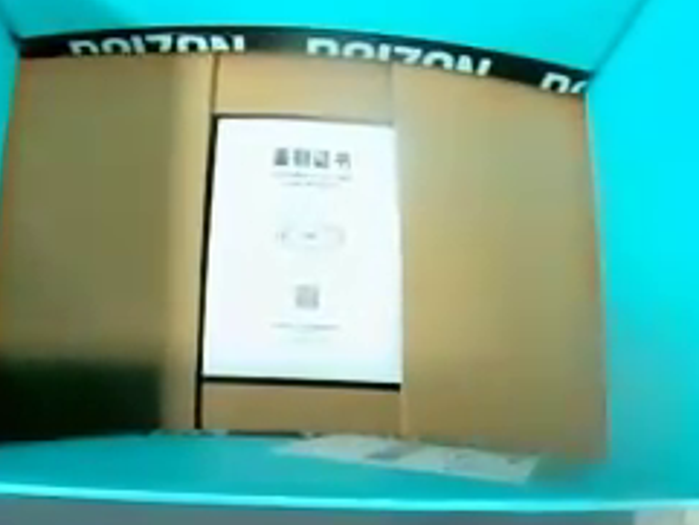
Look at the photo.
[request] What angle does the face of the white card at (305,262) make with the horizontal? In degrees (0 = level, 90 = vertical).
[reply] 1 degree.
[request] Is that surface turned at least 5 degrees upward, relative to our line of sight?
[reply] Yes.
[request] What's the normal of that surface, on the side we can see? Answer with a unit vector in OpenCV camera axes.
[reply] (0.11, -0.26, -0.96)
